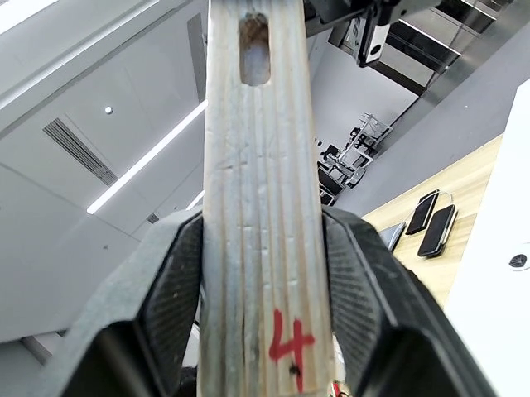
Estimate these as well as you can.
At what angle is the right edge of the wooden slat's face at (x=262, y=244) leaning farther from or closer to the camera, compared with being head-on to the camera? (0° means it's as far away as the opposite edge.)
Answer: Closer to the camera by 1°
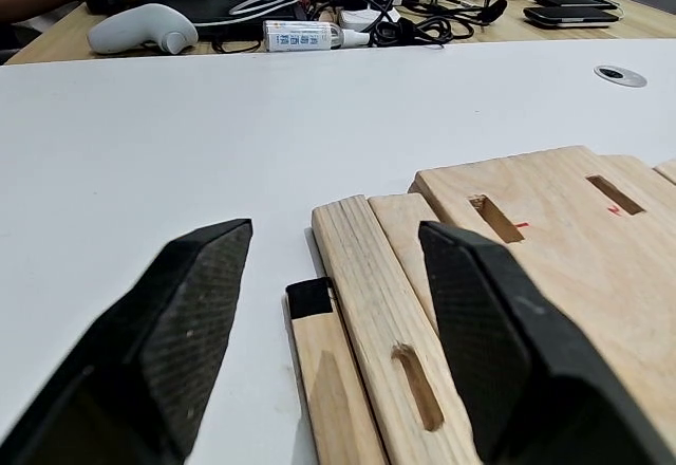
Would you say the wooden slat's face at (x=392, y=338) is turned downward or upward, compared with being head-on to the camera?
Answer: Upward
